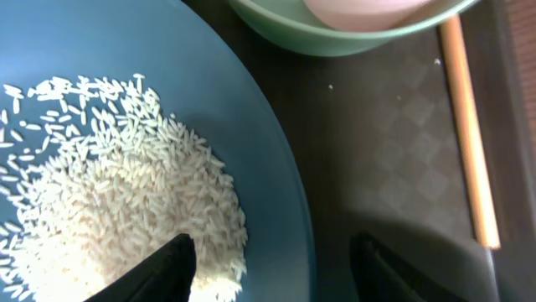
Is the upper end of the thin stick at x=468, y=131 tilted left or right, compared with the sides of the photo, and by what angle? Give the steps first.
Ends: upper x=448, y=18; lower x=489, y=247
Result: left by 10°
